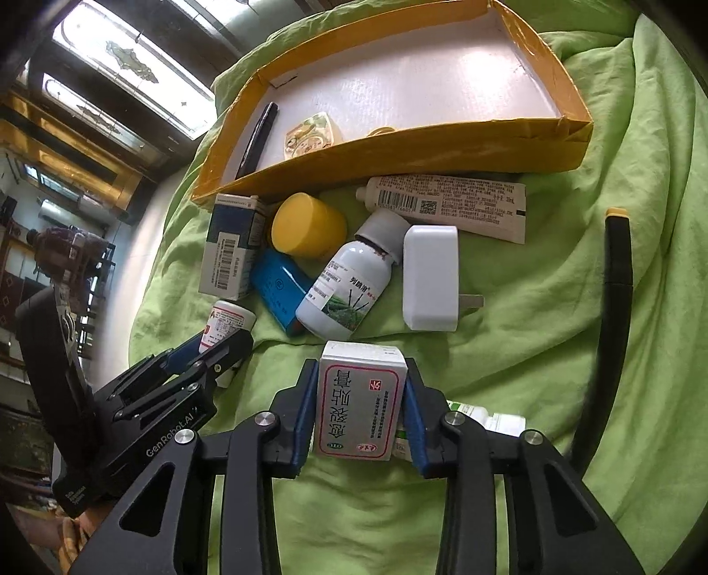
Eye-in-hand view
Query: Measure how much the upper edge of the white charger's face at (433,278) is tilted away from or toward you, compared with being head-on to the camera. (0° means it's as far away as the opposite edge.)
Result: 7 degrees away.
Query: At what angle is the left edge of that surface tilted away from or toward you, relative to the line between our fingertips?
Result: 23 degrees away.
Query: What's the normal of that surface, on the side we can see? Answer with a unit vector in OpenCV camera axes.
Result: (-0.40, -0.08, -0.91)
